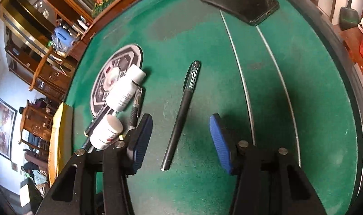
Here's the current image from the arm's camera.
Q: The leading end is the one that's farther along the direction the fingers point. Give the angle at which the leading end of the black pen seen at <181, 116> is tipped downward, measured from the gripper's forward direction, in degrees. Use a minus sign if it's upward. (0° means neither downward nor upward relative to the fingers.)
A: -56
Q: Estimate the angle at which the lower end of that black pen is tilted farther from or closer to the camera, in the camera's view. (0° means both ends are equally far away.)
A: 5 degrees closer to the camera
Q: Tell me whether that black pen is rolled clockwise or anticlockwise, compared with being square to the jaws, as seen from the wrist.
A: clockwise
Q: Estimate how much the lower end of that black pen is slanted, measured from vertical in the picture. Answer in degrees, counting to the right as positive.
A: -16
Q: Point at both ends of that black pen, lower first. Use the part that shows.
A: <164, 171> and <196, 60>
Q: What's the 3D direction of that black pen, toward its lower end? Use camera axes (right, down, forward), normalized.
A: x=-0.27, y=0.95, z=-0.14
